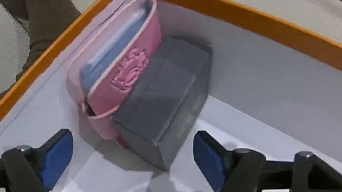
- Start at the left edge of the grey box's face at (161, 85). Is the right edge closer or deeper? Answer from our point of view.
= Closer
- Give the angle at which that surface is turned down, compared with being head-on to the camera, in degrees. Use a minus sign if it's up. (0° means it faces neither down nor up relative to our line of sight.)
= -30
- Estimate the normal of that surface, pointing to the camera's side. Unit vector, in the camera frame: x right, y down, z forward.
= [-0.15, -0.45, -0.88]
